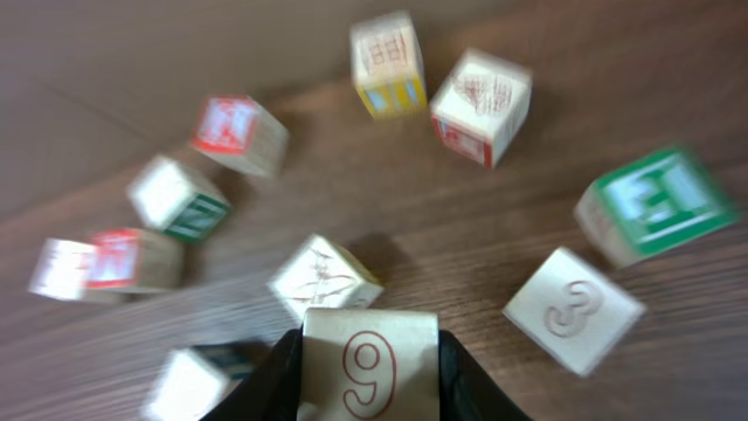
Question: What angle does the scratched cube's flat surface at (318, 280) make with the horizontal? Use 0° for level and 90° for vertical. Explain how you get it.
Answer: Normal (right, down, forward): (-0.30, -0.27, -0.92)
Up: (-0.30, -0.28, -0.91)
Result: 1 deg

